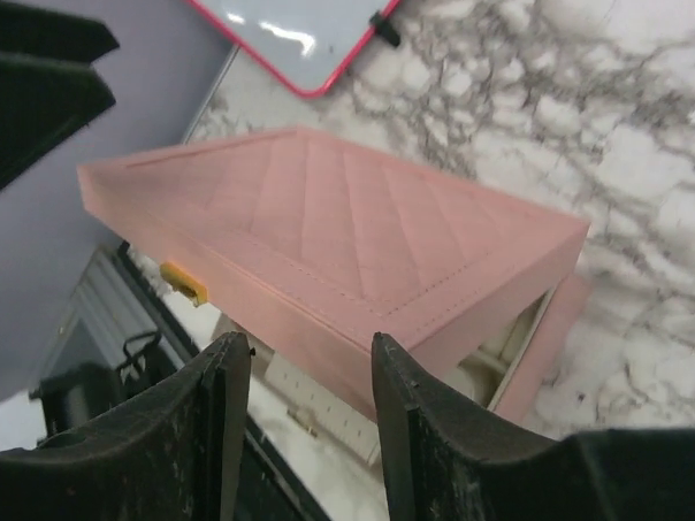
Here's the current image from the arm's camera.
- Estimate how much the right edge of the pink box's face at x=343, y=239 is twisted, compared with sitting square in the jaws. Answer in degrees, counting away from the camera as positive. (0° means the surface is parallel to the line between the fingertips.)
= 6
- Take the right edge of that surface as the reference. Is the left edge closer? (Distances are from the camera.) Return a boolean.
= True
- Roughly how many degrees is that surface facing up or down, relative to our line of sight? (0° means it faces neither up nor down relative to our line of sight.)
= 63° up
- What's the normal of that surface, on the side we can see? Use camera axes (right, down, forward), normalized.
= x=0.11, y=-0.87, z=-0.49
